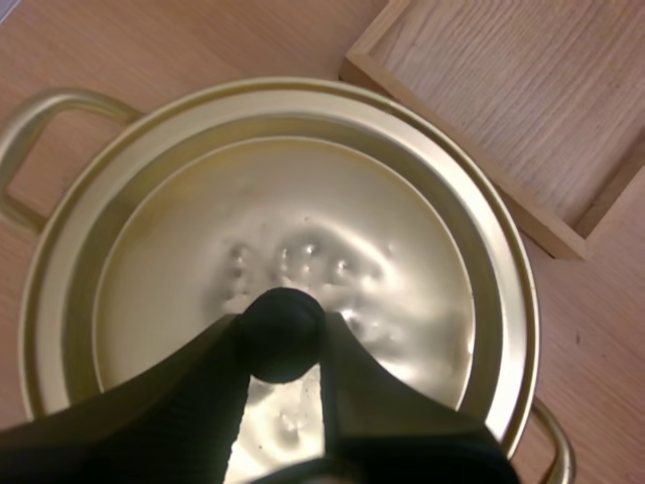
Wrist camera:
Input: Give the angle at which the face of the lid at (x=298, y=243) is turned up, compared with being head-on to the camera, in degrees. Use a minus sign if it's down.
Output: -4
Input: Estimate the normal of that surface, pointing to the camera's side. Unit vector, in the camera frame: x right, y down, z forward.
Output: x=0.03, y=0.06, z=-1.00
